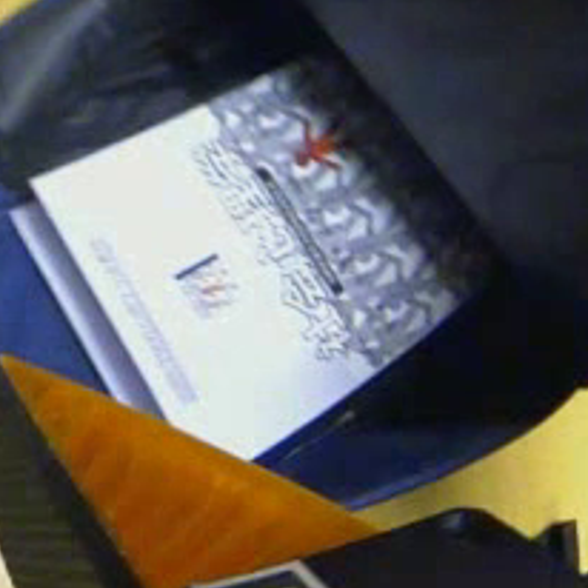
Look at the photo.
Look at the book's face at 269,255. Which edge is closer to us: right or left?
Left.
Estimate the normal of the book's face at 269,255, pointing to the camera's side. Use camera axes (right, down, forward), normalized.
(0.55, -0.20, -0.81)
